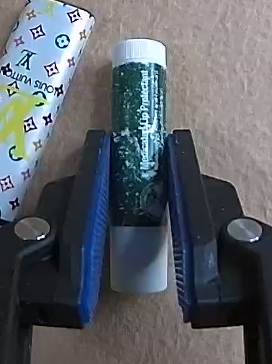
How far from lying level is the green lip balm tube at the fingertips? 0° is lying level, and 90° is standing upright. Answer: 3 degrees
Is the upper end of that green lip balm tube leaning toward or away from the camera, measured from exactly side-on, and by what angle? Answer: Away by 2 degrees
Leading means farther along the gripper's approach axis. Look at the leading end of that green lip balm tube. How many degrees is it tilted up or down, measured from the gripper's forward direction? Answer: Up by 56 degrees
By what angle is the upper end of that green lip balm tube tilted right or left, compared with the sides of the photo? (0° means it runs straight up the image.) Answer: 0 degrees
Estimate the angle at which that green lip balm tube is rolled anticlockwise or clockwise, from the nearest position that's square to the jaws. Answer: 0 degrees
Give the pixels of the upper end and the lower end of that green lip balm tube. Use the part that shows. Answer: <139, 39> and <137, 293>
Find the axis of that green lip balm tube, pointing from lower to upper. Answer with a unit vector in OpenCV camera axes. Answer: [0.01, -1.00, -0.01]
